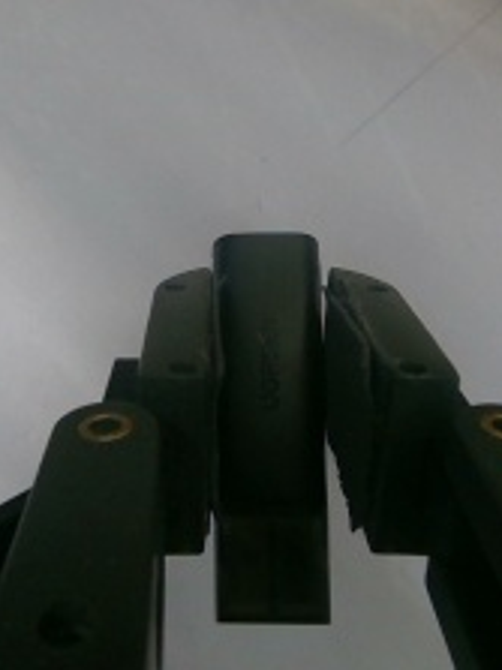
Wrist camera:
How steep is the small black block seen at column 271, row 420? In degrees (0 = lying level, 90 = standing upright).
8°.
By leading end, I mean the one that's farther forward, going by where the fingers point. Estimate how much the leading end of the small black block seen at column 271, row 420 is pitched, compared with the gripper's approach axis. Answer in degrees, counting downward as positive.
-56
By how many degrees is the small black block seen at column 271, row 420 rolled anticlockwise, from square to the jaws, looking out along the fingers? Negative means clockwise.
0
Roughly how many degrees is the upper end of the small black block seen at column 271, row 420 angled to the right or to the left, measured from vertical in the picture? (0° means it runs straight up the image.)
1° left.
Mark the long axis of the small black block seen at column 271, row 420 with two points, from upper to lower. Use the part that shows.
column 267, row 234 and column 274, row 623
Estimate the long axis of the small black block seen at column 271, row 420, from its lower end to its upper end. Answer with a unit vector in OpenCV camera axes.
(-0.01, -0.97, 0.23)
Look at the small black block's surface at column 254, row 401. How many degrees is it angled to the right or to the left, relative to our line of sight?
2° right.
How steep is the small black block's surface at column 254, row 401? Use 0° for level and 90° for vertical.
9°.
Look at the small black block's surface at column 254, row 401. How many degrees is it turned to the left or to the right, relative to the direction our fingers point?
2° left.
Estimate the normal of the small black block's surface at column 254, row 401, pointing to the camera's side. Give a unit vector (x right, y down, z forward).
(0.03, -0.23, -0.97)
